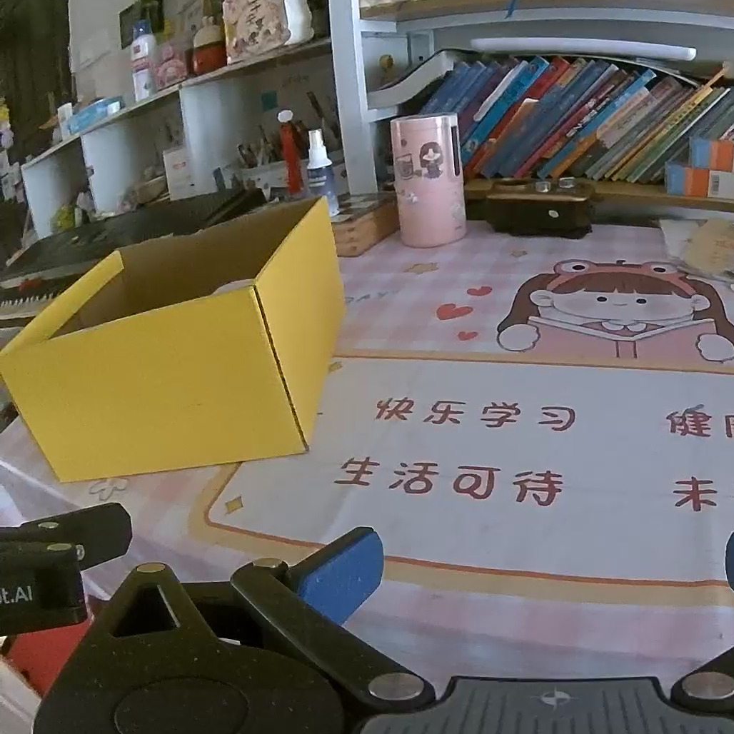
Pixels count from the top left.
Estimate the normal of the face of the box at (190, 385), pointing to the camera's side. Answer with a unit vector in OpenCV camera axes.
(-0.06, 0.54, -0.84)
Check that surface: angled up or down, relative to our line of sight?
Down.
